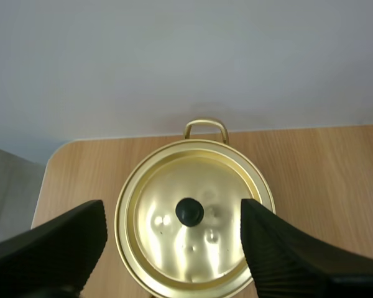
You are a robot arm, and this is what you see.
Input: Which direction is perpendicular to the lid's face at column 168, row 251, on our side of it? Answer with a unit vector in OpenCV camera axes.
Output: [-0.18, -0.38, -0.91]
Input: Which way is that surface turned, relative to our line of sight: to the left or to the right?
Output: Left.
